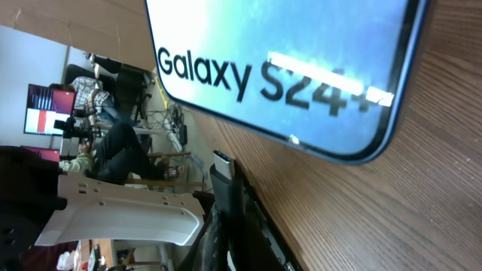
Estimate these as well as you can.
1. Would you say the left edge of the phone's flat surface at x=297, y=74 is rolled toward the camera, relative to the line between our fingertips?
nope
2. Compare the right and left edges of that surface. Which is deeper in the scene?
left
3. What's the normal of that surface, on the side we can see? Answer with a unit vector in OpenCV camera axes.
(-0.66, 0.29, -0.69)
